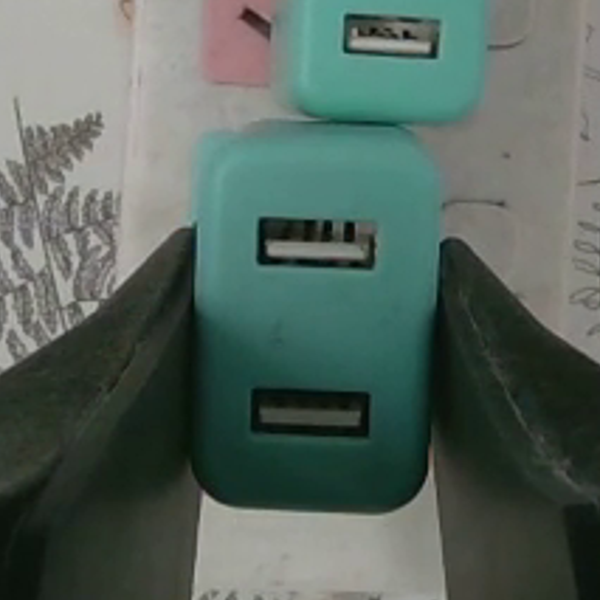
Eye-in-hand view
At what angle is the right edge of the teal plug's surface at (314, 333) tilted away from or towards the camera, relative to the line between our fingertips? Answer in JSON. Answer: {"direction": "away", "degrees": 3}
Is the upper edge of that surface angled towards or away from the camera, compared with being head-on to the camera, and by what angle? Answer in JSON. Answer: {"direction": "towards", "degrees": 10}
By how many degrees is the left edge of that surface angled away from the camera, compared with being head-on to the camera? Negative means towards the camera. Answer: -2
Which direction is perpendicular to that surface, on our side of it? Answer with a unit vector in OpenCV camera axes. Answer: (0.02, 0.14, -0.99)
